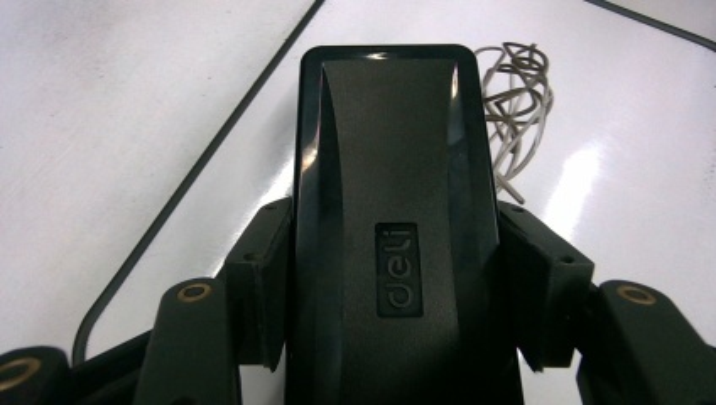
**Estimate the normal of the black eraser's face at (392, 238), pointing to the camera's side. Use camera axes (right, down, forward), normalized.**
[0.01, -0.28, -0.96]

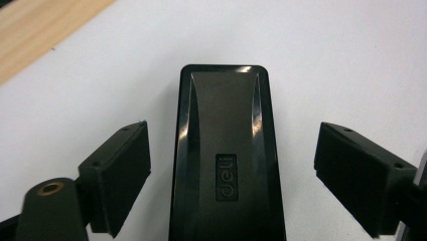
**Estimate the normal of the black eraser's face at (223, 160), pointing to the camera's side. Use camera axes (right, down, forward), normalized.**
[0.00, -0.38, -0.92]

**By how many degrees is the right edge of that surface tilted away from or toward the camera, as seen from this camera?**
3 deg away

